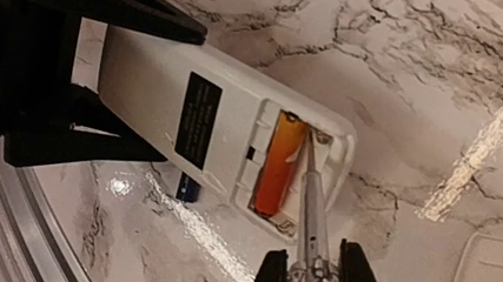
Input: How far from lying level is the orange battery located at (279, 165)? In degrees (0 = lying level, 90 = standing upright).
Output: 33°
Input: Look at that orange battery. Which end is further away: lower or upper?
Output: the lower end
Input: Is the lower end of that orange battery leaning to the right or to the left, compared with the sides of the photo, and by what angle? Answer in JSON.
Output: {"direction": "left", "degrees": 17}
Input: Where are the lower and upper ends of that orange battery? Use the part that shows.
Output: (263, 215) and (294, 115)
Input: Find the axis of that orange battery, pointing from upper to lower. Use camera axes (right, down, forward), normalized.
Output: x=-0.22, y=0.85, z=0.48
